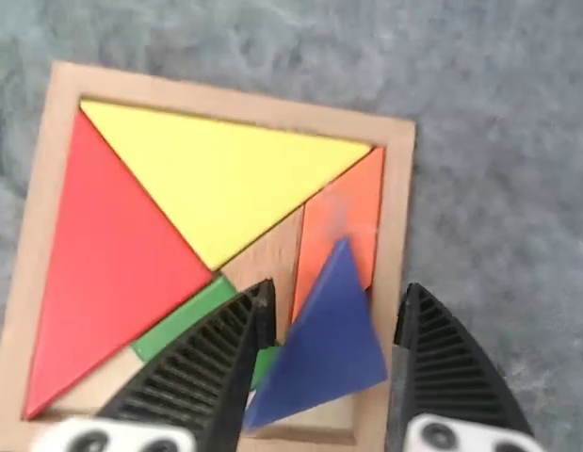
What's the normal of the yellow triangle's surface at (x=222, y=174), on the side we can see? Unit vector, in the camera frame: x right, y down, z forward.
(0.12, -0.09, -0.99)
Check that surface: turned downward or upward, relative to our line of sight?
upward
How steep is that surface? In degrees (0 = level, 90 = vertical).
1 degree
